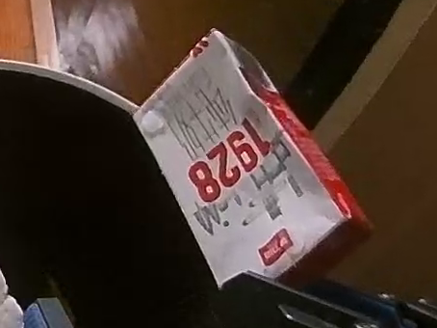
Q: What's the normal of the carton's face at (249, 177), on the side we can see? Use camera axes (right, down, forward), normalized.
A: (-0.46, -0.19, -0.87)
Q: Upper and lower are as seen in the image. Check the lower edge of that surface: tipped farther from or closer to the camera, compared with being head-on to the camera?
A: Closer
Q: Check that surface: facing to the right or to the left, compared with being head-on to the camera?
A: Left
